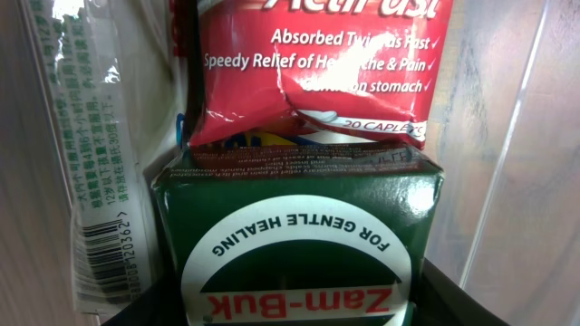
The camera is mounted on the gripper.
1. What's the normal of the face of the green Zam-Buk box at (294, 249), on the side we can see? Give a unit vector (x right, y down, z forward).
[0.04, 0.30, -0.95]
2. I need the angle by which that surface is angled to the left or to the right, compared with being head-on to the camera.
3 deg right
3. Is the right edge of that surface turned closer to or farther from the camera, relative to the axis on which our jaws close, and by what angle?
3 deg farther
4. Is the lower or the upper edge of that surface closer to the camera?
upper
